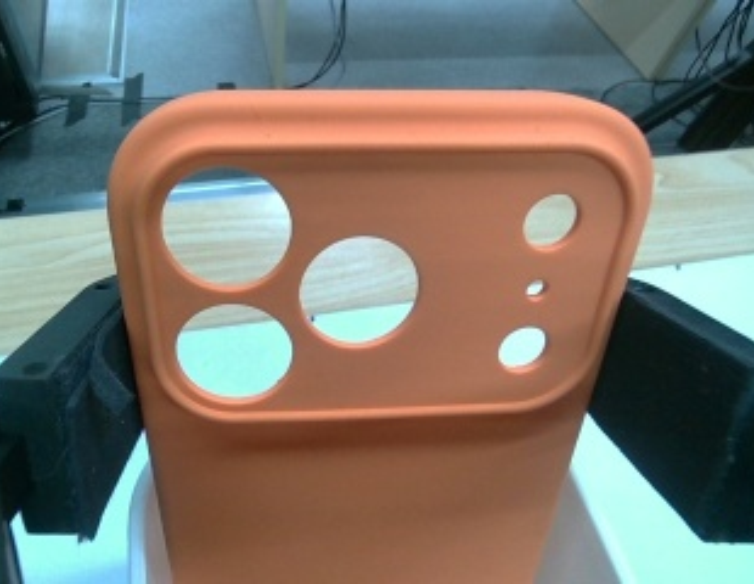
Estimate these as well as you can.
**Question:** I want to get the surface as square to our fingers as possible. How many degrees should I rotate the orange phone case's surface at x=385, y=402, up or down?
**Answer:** Turn it 7 degrees up.

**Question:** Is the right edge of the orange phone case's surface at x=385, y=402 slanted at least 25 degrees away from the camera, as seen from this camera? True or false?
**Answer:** False.

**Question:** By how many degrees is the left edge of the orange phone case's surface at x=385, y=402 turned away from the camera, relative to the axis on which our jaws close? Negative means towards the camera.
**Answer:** -4

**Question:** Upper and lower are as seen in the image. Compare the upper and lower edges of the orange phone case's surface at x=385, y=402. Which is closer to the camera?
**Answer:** Upper.

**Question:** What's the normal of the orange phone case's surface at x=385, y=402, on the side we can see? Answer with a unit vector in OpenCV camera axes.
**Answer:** (0.18, 0.41, -0.89)

